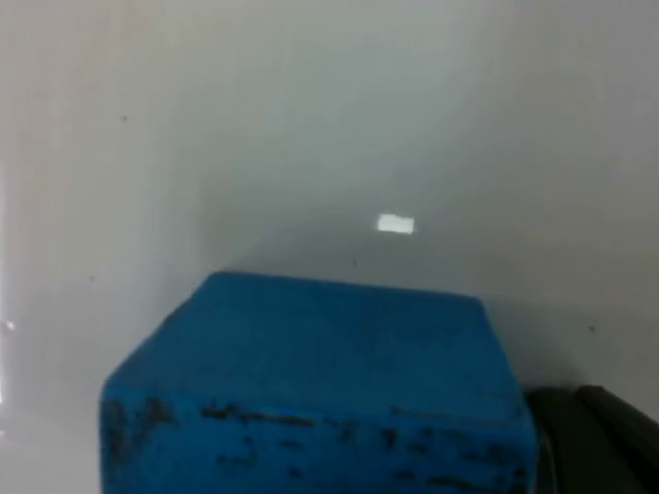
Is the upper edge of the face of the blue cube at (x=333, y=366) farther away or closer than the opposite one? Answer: farther away
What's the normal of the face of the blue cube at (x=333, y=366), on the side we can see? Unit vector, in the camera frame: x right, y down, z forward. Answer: x=0.07, y=-0.95, z=-0.29
